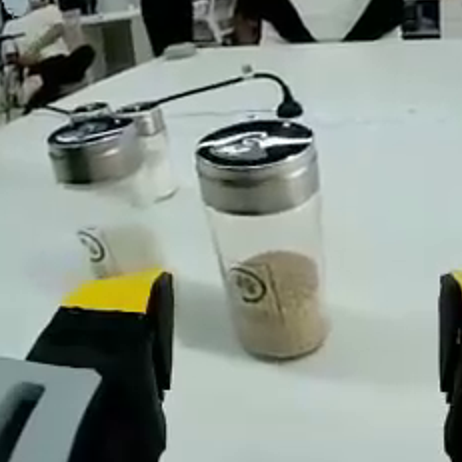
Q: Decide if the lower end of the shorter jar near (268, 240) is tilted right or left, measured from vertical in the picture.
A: right
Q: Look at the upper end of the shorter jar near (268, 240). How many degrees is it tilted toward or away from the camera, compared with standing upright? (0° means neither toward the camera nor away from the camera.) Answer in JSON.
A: {"direction": "away", "degrees": 2}
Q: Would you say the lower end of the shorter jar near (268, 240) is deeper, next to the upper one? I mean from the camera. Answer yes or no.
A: yes
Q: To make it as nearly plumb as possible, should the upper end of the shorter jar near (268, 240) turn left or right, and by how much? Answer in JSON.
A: {"turn": "none", "degrees": 0}
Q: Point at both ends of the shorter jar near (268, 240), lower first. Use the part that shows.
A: (290, 358) and (249, 121)
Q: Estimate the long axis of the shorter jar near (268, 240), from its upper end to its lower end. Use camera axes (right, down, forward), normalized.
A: x=0.17, y=0.84, z=0.51
